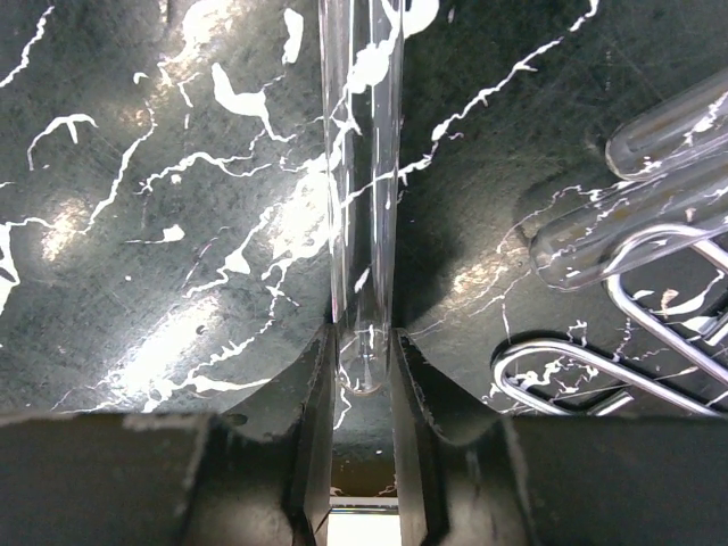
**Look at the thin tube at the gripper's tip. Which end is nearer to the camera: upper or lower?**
The upper end.

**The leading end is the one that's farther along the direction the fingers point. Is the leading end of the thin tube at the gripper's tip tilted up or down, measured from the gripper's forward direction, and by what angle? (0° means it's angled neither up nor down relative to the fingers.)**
Up by 72°.

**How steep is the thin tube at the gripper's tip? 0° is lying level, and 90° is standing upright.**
1°.

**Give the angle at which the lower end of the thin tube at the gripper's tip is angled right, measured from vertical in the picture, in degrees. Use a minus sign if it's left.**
1

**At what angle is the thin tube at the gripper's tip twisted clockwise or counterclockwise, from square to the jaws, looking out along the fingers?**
0°.

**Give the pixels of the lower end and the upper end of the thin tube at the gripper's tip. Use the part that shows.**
column 364, row 394 and column 359, row 0

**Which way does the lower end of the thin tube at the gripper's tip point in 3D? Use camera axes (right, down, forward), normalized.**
x=0.01, y=0.85, z=0.52

